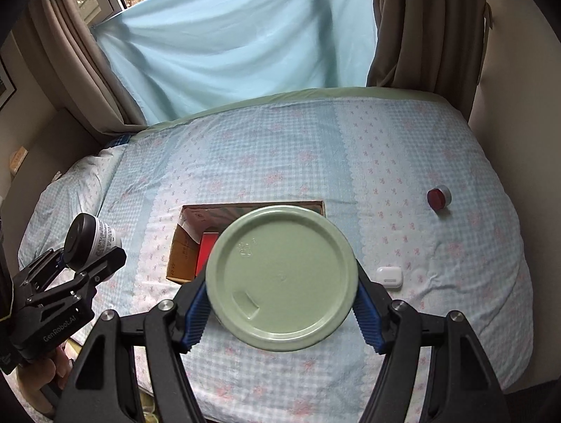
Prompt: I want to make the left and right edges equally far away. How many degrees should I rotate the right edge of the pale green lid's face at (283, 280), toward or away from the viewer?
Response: turn it away from the viewer by 7 degrees

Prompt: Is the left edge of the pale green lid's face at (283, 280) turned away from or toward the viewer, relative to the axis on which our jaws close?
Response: away from the viewer

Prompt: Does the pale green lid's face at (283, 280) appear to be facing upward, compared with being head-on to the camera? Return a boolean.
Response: true

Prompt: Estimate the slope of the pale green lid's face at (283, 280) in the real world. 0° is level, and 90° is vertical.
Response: 4 degrees

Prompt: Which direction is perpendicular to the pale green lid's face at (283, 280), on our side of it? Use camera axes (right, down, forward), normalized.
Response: x=-0.14, y=-0.47, z=-0.87

